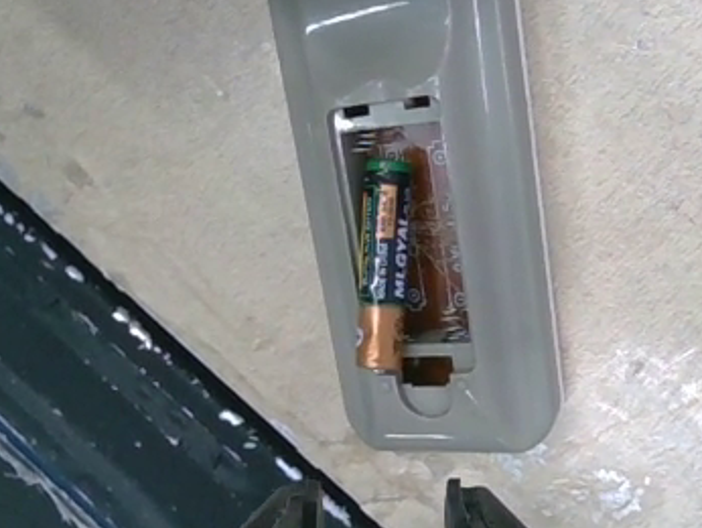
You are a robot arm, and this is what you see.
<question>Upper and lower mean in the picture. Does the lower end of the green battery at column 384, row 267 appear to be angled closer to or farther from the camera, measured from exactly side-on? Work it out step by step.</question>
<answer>Ends: lower column 381, row 372; upper column 387, row 160
Axis, upper to lower (right, down, forward): (-0.02, 0.99, 0.15)
Result: Farther</answer>
